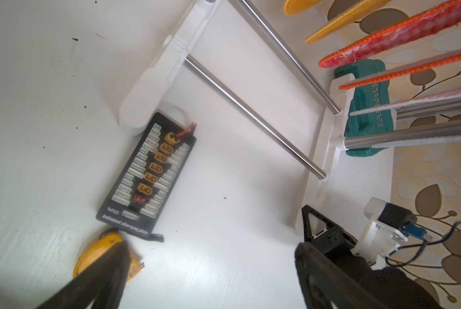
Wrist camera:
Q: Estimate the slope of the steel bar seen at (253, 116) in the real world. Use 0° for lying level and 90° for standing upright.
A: 2 degrees.
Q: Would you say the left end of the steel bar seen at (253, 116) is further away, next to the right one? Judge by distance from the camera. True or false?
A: False.
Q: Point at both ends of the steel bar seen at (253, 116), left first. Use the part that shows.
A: (185, 58) and (324, 177)
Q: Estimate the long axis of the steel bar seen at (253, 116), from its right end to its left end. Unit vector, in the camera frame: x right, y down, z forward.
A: x=-0.75, y=-0.50, z=-0.43
